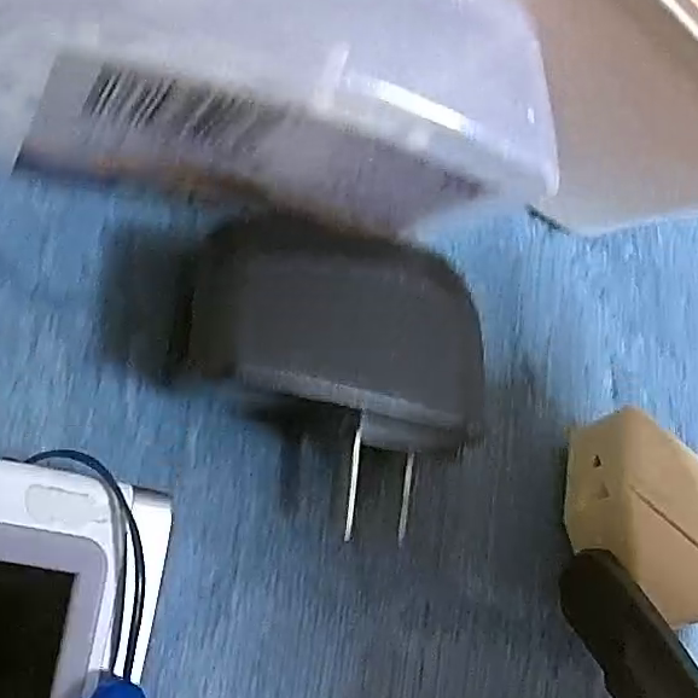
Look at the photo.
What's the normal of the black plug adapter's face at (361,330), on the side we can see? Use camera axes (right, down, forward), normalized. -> [0.56, -0.18, -0.81]
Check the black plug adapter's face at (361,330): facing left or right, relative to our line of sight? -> right
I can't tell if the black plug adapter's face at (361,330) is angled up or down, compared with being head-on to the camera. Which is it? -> up
